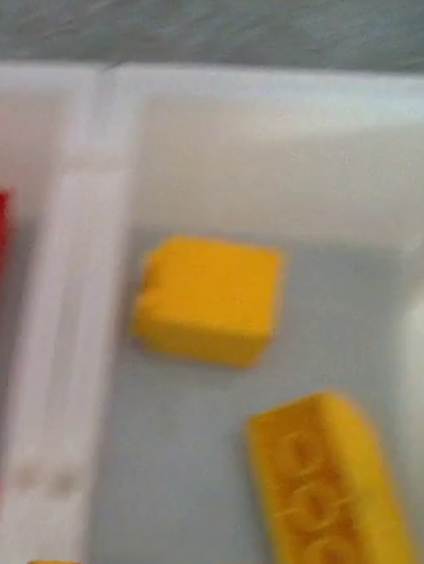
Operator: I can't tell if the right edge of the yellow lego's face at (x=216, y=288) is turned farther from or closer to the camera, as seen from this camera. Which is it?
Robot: farther from the camera
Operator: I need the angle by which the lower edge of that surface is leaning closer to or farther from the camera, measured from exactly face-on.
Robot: 24° closer to the camera
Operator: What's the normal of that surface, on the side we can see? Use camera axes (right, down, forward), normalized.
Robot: (0.14, -0.40, -0.90)
